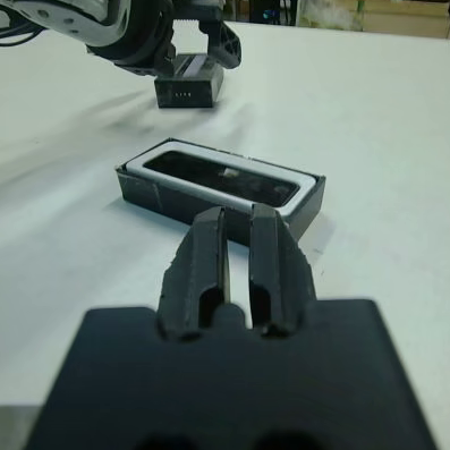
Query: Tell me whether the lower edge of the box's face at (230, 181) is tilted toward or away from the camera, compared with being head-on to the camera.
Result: toward the camera
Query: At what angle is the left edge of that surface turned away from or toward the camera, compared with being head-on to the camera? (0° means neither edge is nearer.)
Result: away from the camera by 2°
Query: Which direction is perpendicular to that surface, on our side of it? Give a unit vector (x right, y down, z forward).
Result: [-0.03, -0.79, -0.61]
